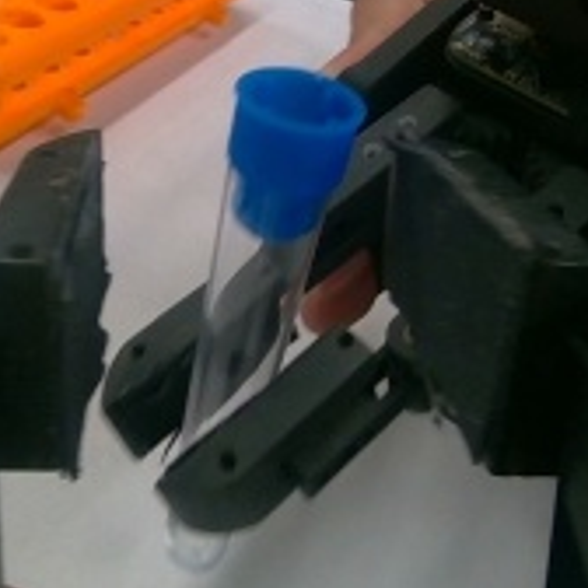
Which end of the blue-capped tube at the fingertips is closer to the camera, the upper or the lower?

Upper

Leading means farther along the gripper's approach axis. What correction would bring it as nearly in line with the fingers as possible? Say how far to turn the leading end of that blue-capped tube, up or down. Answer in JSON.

{"turn": "up", "degrees": 71}

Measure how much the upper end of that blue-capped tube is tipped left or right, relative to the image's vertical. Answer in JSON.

{"direction": "right", "degrees": 15}

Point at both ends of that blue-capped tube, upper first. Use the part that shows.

(311, 73) and (203, 466)

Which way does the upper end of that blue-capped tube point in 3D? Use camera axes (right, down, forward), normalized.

(0.23, -0.70, -0.67)

